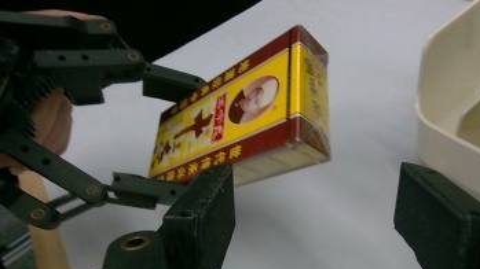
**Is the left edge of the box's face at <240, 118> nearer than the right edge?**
no

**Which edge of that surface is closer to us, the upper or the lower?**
the lower edge

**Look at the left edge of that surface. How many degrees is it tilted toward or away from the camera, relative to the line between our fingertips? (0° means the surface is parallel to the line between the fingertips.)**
away from the camera by 39 degrees

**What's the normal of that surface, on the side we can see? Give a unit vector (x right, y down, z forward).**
[-0.74, -0.35, -0.58]

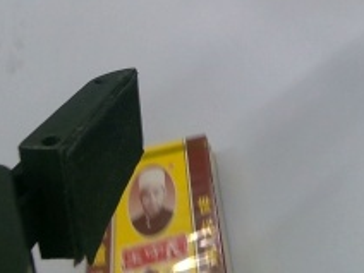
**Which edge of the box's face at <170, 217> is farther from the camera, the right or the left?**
the left edge

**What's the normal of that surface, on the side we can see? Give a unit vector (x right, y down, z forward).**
[-0.23, -0.45, -0.86]

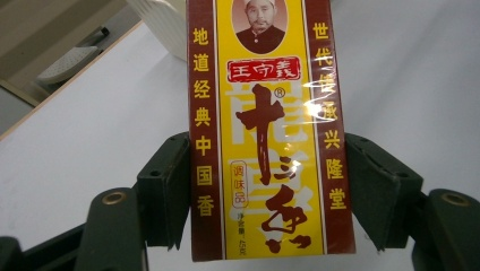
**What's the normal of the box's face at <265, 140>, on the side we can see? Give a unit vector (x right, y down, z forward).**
[-0.03, -0.11, -0.99]

